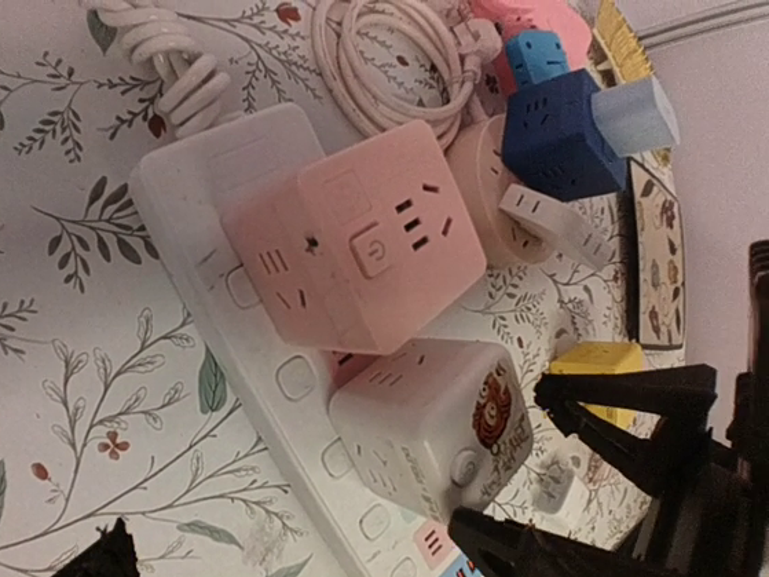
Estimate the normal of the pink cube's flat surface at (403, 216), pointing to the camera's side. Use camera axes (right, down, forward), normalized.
x=0.64, y=-0.05, z=-0.77

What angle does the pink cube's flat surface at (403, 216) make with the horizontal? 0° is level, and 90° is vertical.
0 degrees

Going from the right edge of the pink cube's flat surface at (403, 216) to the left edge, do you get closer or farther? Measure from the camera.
closer

